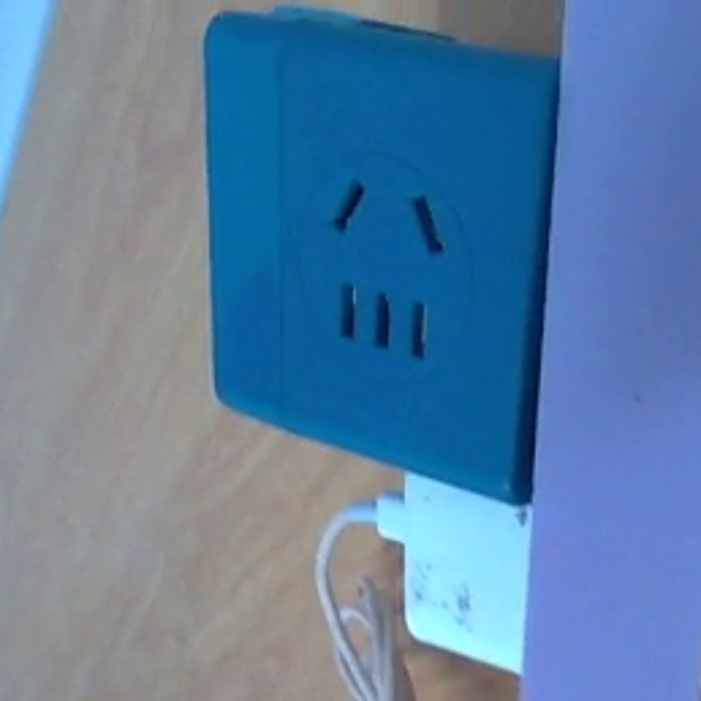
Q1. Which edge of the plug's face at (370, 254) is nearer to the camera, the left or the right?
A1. right

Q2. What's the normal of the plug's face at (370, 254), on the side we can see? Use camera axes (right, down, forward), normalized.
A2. x=-0.67, y=0.11, z=-0.73

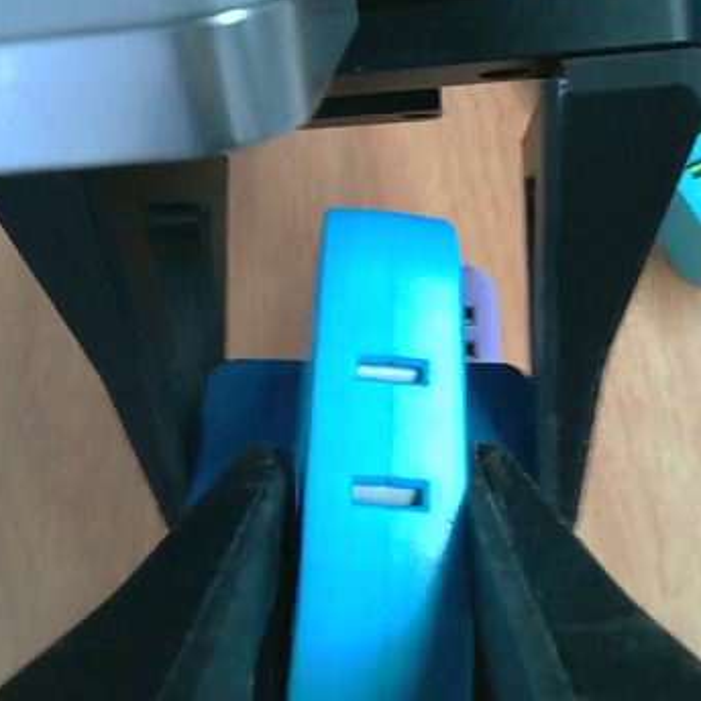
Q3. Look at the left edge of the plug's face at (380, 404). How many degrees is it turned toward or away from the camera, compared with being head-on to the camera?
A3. toward by 2°

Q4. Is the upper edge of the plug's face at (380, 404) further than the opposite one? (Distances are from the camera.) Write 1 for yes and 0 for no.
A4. 1

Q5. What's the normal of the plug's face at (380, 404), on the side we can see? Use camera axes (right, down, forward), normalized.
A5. x=0.00, y=-0.42, z=-0.91

